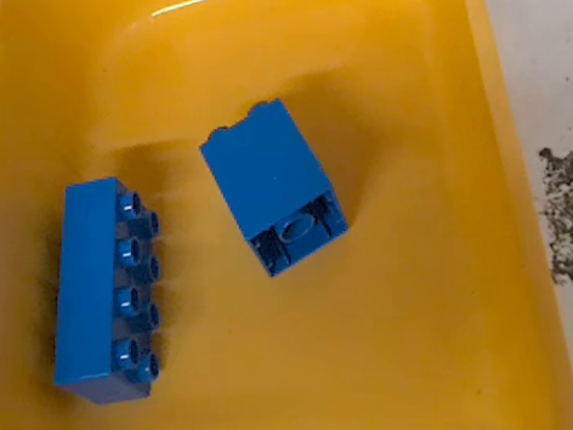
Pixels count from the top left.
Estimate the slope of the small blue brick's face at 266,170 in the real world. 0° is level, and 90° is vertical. 3 deg.
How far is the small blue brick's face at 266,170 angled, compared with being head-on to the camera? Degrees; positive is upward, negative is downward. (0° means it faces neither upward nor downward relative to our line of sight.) 28
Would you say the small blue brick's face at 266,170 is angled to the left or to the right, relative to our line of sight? Left.
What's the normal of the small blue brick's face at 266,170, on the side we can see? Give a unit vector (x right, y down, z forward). x=-0.26, y=-0.40, z=-0.88
